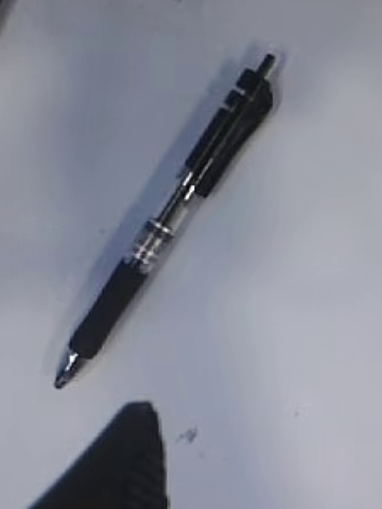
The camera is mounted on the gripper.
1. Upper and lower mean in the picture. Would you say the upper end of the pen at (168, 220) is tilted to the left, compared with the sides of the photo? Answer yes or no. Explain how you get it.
Ends: upper (278, 60); lower (54, 385)
Result: no
